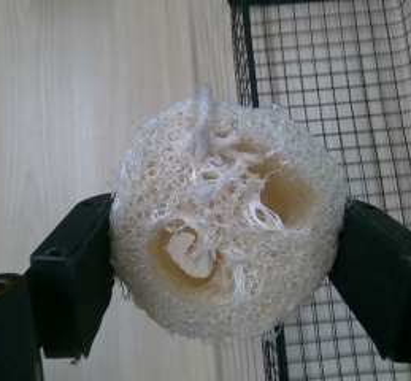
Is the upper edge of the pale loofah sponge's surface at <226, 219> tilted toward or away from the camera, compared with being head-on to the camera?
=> Toward.
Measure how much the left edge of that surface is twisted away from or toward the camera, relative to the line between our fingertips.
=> 1° toward.
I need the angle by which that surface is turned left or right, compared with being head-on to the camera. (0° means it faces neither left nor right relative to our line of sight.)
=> 8° right.
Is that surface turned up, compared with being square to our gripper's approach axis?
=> Yep.
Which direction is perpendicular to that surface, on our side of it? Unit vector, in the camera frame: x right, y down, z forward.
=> (0.07, 0.08, -0.99)
